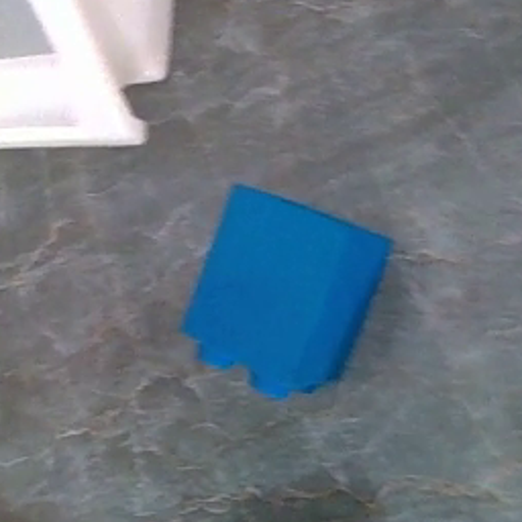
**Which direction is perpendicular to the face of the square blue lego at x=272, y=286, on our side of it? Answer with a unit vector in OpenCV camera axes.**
[-0.46, -0.08, -0.88]

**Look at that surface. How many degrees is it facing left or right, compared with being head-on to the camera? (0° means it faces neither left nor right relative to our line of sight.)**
27 deg left

